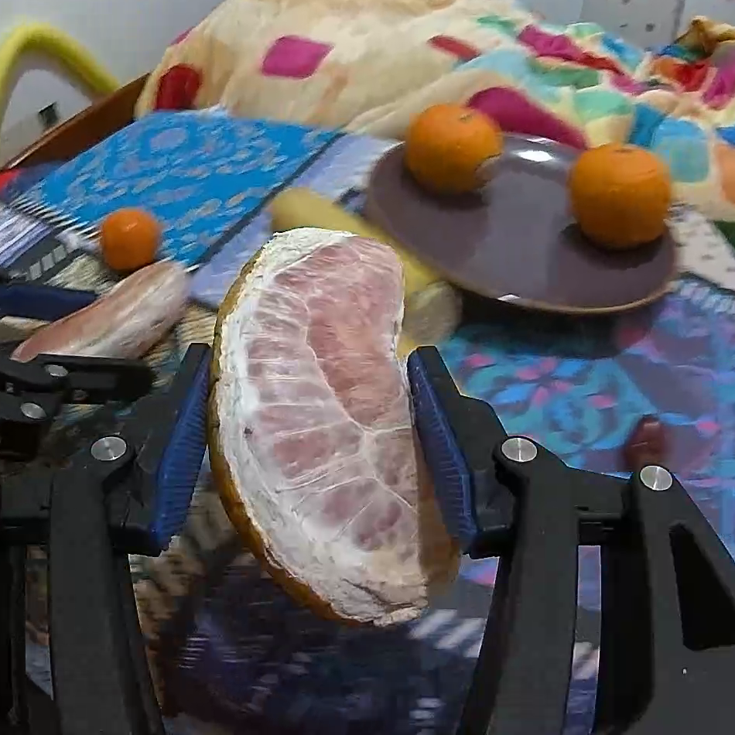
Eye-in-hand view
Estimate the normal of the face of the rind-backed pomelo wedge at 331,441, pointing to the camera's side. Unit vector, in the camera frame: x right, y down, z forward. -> x=0.27, y=-0.49, z=-0.83
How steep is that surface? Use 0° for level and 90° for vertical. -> 14°
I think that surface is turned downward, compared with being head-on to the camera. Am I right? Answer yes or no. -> No
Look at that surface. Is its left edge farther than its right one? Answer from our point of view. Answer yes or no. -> No
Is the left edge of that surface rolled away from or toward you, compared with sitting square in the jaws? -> Toward
